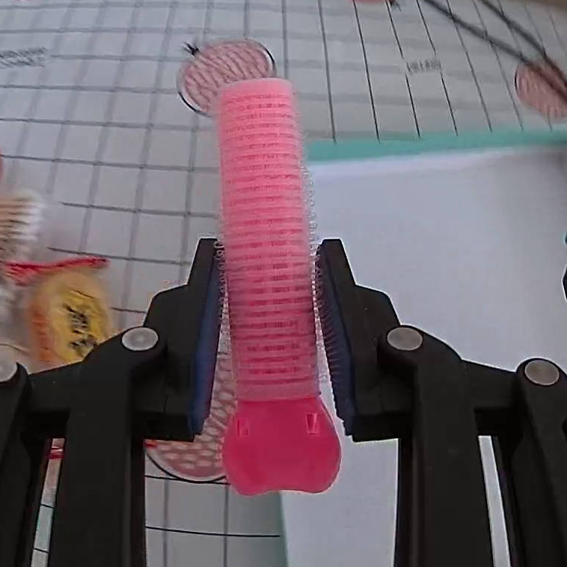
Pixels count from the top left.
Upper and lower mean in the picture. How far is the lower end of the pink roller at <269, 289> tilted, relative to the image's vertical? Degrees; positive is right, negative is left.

4

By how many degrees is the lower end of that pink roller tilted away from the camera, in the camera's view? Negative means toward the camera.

-1

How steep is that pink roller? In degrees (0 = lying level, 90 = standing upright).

14 degrees.

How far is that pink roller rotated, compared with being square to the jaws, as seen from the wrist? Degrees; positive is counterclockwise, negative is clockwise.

5

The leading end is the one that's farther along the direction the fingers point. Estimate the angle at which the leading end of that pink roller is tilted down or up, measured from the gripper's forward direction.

Up by 55 degrees.

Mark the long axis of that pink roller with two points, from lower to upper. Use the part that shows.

<285, 494> and <254, 79>

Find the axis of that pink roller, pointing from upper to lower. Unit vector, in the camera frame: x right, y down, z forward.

(0.08, 1.00, -0.02)

